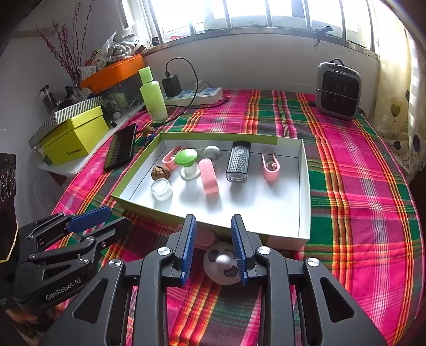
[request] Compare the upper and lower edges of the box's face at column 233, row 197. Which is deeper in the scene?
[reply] Upper.
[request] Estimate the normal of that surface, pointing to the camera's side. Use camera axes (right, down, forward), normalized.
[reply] (-0.17, -0.67, -0.72)
